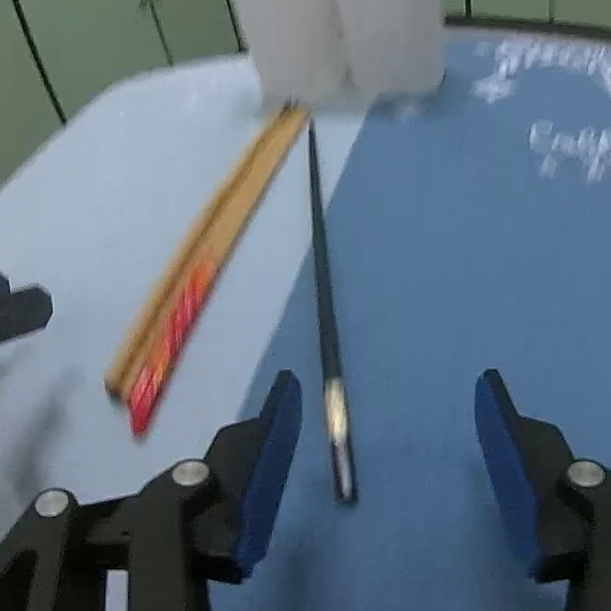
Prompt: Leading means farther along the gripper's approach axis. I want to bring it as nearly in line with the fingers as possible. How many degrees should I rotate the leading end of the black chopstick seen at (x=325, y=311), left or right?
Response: turn it right by 11°

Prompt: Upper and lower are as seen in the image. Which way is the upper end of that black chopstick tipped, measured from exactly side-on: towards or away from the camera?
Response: away from the camera

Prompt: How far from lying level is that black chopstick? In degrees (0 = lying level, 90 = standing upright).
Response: 1°

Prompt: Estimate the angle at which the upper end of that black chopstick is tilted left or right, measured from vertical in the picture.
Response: left by 6°

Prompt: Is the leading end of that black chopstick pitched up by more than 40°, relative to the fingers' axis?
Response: nope

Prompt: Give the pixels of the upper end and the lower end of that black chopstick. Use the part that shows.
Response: (x=310, y=118) and (x=348, y=503)

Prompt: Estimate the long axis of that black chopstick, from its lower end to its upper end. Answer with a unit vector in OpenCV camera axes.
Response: x=-0.04, y=-0.73, z=0.68

